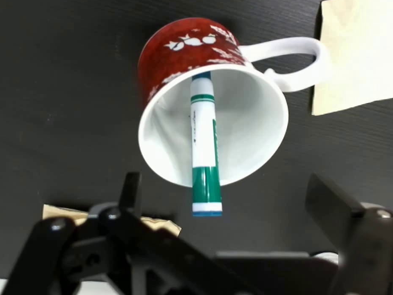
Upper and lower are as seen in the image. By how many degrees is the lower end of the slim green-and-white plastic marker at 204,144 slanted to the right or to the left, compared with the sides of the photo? 2 degrees right
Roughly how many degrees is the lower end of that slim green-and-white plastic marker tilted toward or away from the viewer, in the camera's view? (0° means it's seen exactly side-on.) 18 degrees toward
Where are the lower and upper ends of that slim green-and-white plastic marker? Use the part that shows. 207,216 and 201,72
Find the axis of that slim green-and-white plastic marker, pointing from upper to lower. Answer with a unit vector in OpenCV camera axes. (0.03, 0.96, -0.28)
